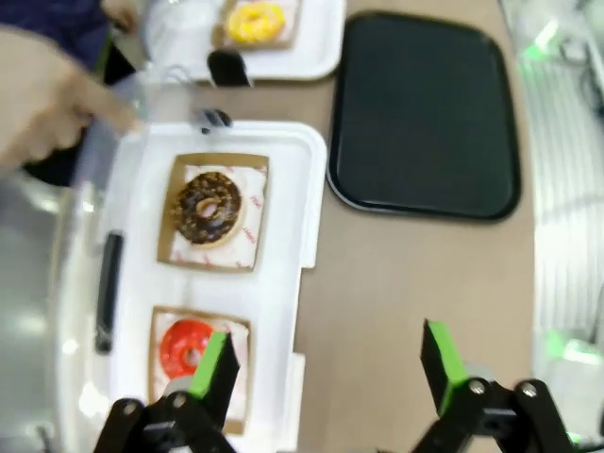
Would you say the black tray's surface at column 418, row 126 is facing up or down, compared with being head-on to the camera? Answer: up
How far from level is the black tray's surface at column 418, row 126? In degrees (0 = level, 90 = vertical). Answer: 0°
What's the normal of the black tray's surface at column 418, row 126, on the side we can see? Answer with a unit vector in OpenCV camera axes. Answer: x=-0.11, y=-0.21, z=-0.97
